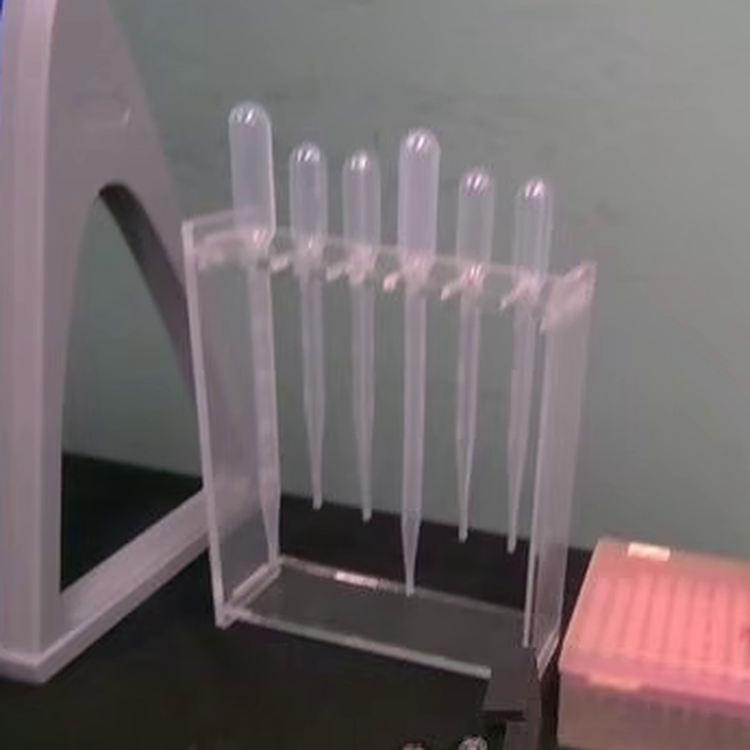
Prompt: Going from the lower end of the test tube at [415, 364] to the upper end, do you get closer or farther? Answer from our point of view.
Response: Closer.

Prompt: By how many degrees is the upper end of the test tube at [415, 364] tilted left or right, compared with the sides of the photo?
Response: 1° right.

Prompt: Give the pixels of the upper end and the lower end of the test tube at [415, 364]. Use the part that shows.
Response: [421, 129] and [410, 594]

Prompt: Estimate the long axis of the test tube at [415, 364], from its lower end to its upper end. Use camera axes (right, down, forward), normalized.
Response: x=0.00, y=-0.91, z=-0.42

